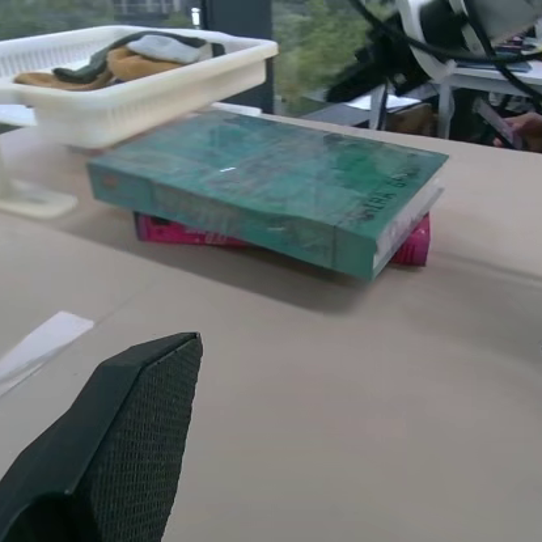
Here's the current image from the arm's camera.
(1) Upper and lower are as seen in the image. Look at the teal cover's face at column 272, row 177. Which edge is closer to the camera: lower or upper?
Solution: lower
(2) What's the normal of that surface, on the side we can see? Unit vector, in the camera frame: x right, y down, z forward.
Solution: [-0.02, -0.84, -0.54]
